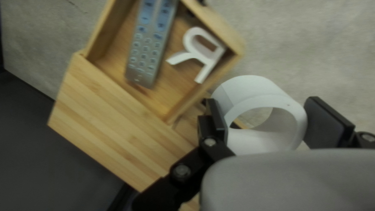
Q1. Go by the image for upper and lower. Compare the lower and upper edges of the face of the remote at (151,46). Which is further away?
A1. The lower edge.

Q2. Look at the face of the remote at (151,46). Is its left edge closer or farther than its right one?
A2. Farther.

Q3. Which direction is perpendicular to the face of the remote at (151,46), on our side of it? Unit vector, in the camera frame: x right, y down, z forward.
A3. [-0.18, 0.47, -0.86]

